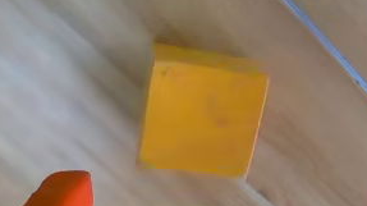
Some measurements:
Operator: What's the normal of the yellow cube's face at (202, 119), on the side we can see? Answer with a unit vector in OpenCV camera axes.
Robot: [0.07, 0.30, -0.95]
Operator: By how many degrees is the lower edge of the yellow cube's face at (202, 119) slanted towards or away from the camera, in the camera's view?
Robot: 19 degrees away.
